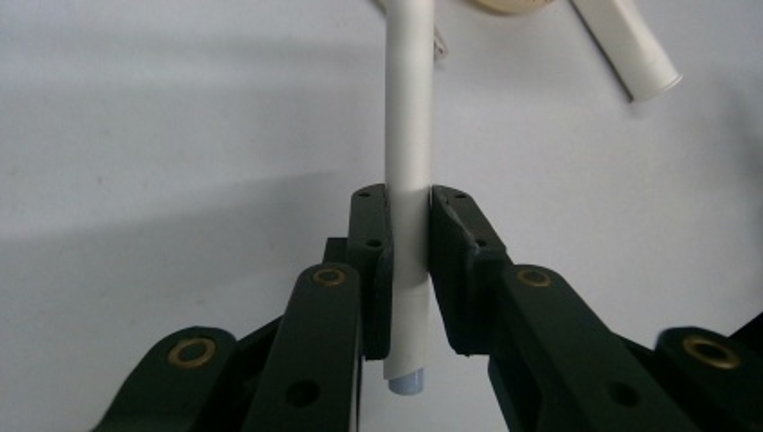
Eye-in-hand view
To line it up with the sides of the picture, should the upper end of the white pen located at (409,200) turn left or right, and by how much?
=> 0°.
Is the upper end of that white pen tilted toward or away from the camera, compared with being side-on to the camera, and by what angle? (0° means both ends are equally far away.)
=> Toward by 14°.
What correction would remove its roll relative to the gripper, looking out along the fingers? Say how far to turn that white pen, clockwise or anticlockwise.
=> Turn it clockwise by 1°.
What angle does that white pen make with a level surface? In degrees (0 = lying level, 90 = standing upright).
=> 20°.
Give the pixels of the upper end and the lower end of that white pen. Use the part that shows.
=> (408,0) and (410,395)
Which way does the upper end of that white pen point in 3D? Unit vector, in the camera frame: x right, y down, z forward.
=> [-0.02, -0.97, -0.23]
